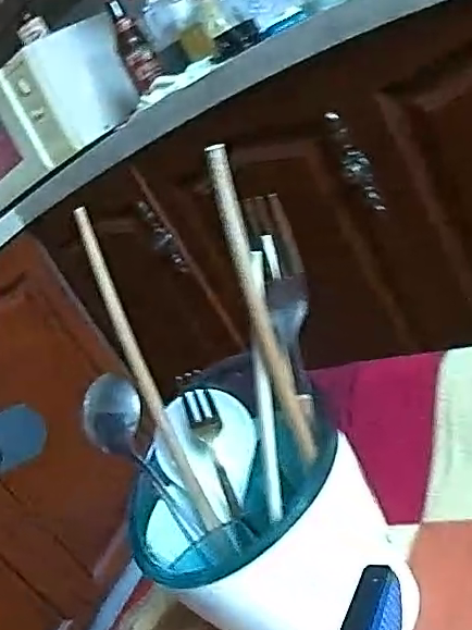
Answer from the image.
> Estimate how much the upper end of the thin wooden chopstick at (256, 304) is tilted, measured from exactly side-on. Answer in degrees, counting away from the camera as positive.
-22
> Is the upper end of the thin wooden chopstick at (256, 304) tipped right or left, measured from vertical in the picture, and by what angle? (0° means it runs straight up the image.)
17 degrees left
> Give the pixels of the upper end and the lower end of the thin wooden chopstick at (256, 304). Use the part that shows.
(211, 145) and (310, 462)
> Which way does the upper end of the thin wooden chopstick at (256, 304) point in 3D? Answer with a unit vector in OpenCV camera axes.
x=-0.31, y=-0.88, z=-0.36
